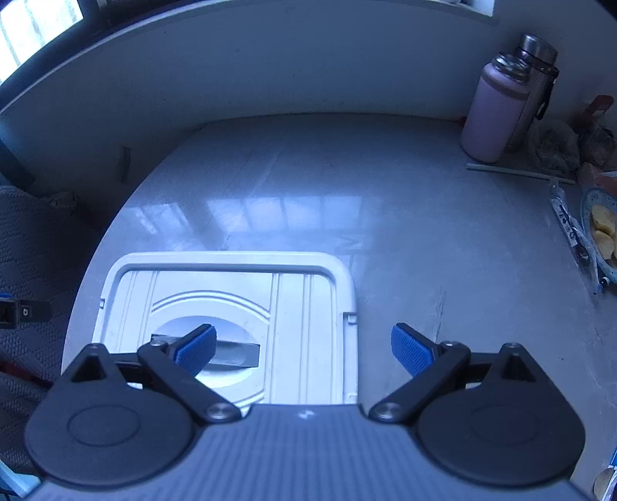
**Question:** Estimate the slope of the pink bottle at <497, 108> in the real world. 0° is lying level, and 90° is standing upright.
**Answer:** 87°

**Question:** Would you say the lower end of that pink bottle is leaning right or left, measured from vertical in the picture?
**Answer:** Left

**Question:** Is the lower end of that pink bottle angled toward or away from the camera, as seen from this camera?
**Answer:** Away

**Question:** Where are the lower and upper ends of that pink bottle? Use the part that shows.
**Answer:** <477, 160> and <513, 55>

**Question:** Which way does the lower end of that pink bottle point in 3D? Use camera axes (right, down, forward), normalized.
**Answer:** (0.05, 0.55, 0.83)

